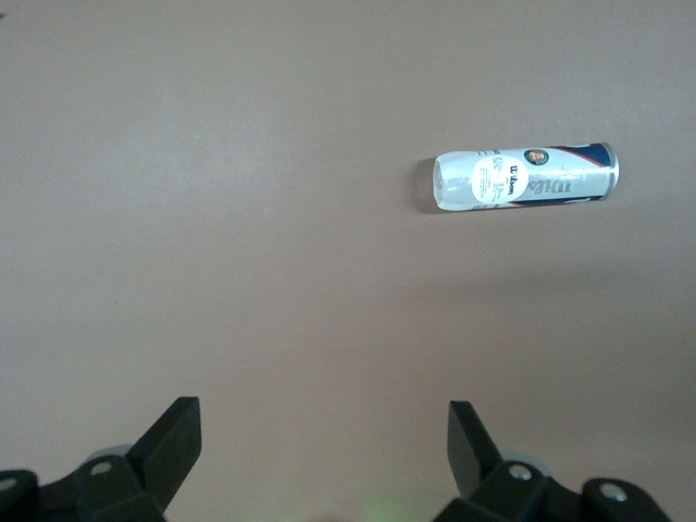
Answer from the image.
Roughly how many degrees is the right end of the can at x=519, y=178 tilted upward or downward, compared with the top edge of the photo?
up by 4 degrees
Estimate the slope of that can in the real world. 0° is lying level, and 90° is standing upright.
5 degrees
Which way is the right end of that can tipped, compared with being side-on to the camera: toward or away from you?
away
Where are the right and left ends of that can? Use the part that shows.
x=617, y=172 and x=433, y=183
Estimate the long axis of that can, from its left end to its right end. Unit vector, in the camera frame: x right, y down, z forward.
[0.99, -0.08, 0.08]
